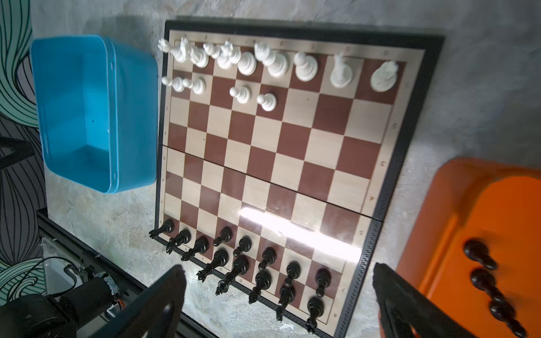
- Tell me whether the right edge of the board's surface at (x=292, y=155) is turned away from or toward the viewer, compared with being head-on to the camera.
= toward
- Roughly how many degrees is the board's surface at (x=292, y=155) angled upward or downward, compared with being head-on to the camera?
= 5 degrees down
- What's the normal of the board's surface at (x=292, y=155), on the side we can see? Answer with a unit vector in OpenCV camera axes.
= x=-0.40, y=0.14, z=-0.90
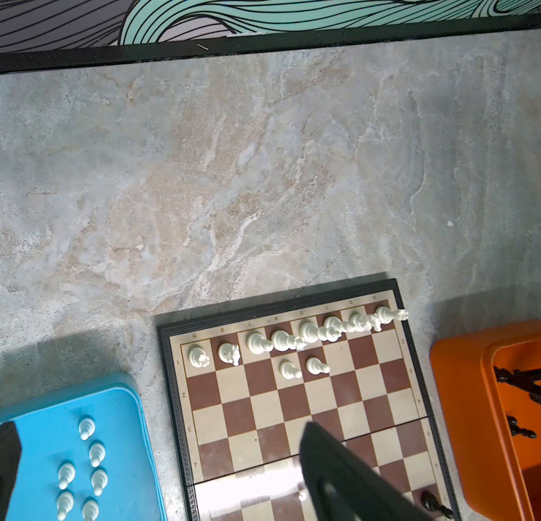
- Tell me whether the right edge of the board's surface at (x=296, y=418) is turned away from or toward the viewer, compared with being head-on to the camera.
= away
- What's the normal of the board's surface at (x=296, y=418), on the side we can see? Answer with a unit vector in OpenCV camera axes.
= x=0.46, y=-0.17, z=-0.87
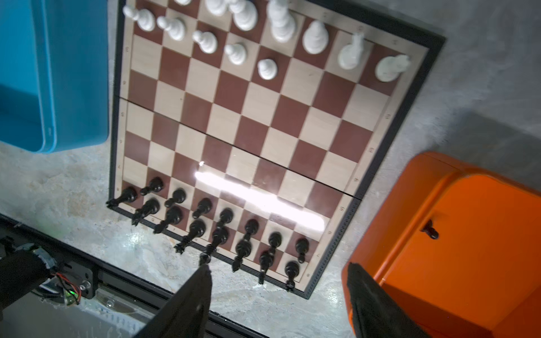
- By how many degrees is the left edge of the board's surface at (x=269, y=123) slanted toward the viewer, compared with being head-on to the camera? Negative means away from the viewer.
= -11
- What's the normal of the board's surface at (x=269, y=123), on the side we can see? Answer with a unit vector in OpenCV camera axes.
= x=-0.19, y=0.29, z=-0.94
